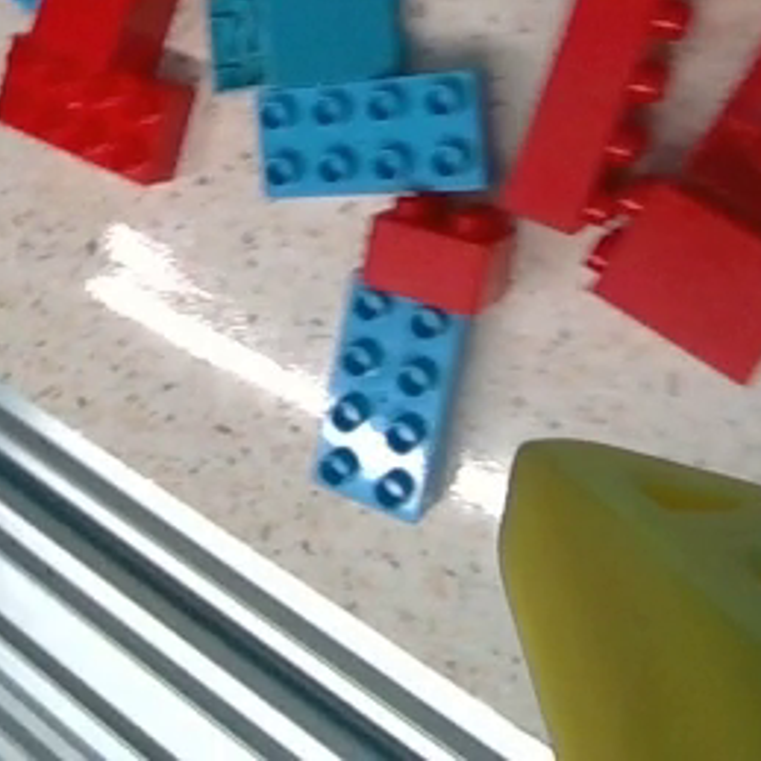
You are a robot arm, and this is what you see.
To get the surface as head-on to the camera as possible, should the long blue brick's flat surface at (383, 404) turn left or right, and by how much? turn it 19° right
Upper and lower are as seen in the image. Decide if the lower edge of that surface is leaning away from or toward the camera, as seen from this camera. away from the camera
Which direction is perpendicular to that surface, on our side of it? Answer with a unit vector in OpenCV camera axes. x=-0.31, y=0.29, z=-0.91
